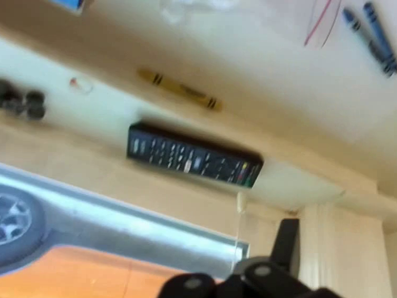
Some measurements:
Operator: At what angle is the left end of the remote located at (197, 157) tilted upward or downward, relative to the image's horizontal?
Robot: 15° up.
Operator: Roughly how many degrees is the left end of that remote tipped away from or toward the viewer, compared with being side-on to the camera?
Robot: 3° toward.
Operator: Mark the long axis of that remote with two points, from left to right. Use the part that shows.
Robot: (126, 137) and (260, 174)
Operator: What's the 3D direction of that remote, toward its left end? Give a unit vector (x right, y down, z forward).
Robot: (-0.96, -0.27, -0.04)
